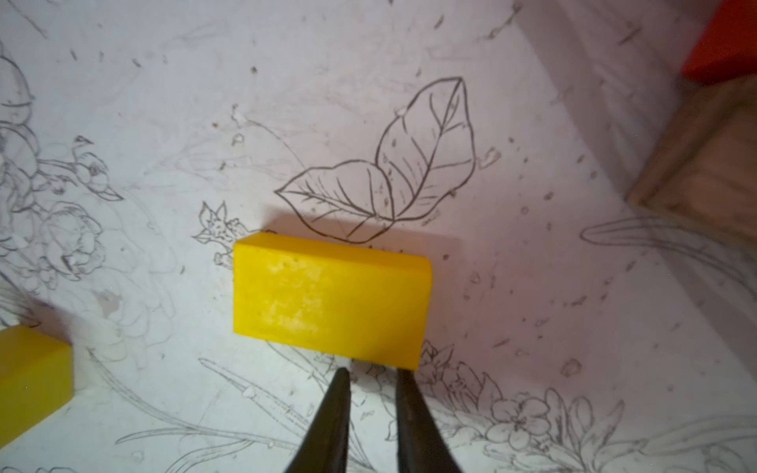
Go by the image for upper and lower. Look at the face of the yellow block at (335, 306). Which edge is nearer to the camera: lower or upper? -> the upper edge
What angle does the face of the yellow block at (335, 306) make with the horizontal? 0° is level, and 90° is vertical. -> 1°
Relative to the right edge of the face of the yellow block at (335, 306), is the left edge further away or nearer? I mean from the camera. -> further away
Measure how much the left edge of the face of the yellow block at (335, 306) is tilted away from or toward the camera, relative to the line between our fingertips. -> 7° away from the camera
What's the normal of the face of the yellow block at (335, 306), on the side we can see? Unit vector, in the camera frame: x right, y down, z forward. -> (-0.11, 0.21, -0.97)
